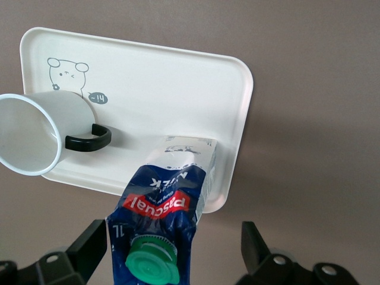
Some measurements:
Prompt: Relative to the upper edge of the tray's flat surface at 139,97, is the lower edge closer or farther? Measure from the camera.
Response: Farther

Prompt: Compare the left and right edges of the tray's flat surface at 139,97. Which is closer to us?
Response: The right edge

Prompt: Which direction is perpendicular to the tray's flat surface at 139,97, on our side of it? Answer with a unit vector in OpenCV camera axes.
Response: [-0.15, 0.31, -0.94]

